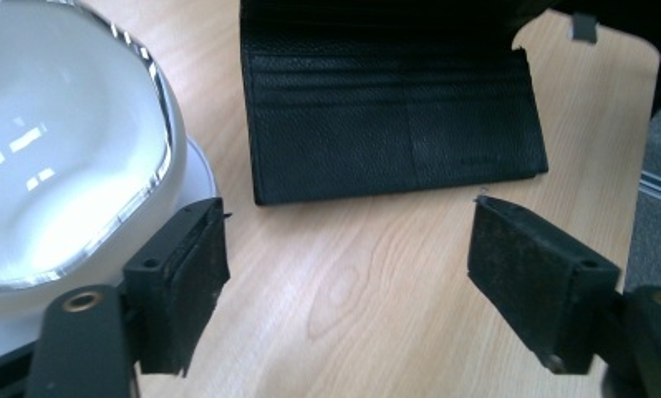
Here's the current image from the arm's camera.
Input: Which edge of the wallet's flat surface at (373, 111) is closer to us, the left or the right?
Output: the left edge
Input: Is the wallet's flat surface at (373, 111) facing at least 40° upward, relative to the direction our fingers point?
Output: no
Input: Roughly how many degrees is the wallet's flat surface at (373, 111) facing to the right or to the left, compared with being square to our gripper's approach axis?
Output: to the right by 12°
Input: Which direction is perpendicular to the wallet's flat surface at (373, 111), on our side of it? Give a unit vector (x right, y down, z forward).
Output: (0.26, -0.07, -0.96)
